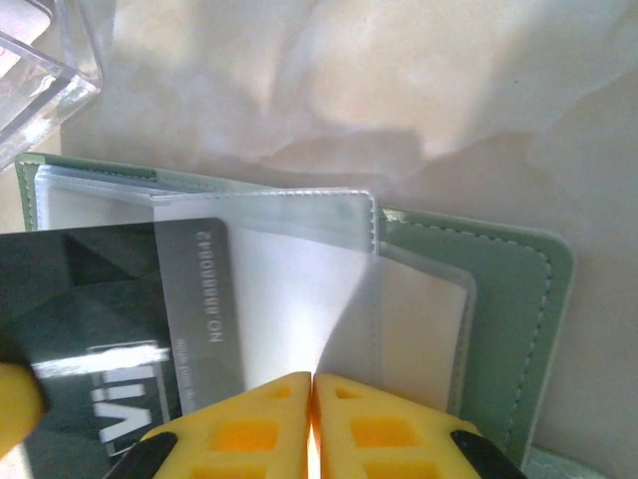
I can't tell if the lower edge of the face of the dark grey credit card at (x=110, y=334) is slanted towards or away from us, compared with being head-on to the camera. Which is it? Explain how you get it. Normal (right, down, forward): [0.26, 0.15, -0.95]
Result: away
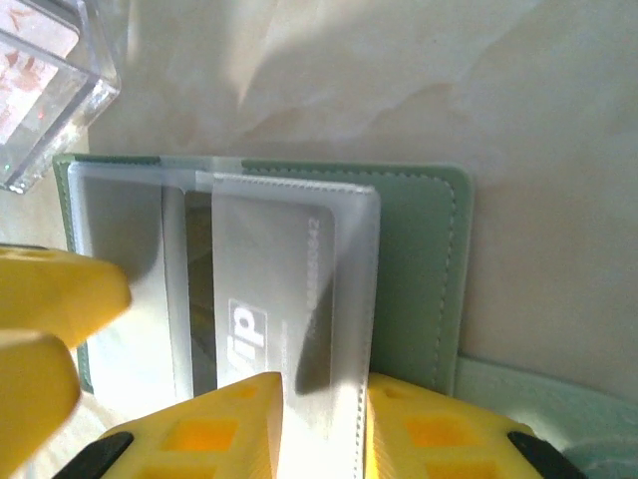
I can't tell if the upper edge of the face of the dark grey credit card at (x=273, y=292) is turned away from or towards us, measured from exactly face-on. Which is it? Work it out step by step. Normal (right, down, forward): [-0.59, 0.15, -0.79]
Result: towards
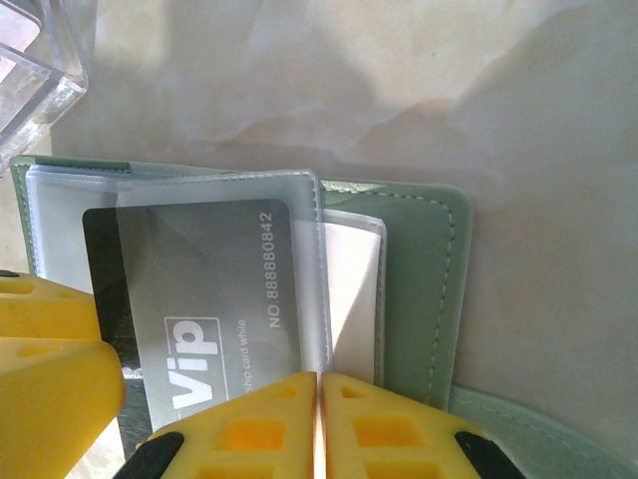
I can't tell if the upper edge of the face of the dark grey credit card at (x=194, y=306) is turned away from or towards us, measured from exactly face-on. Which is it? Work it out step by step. Normal (right, down, forward): [-0.22, 0.17, -0.96]
Result: towards
